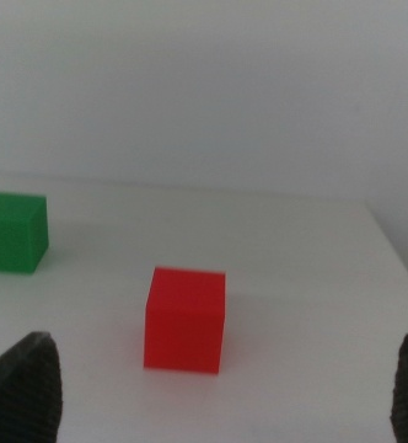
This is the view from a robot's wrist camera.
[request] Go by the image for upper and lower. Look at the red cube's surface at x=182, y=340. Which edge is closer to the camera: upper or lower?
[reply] upper
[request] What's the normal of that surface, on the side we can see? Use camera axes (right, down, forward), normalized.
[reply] x=-0.04, y=0.53, z=-0.85
